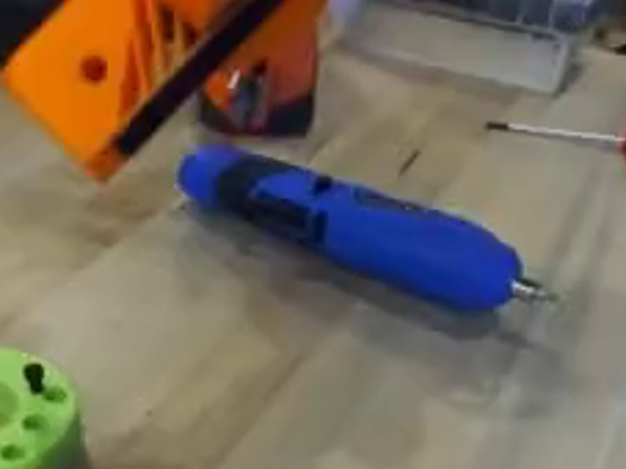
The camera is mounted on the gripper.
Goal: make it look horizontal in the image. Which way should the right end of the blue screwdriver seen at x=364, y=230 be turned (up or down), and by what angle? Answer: turn it 21 degrees up
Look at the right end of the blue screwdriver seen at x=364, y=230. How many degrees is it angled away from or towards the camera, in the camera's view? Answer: 24 degrees towards
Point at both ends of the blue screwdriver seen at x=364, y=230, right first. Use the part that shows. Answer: x=548, y=300 and x=182, y=160
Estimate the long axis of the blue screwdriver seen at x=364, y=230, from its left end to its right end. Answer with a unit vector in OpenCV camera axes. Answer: x=0.84, y=0.33, z=-0.44
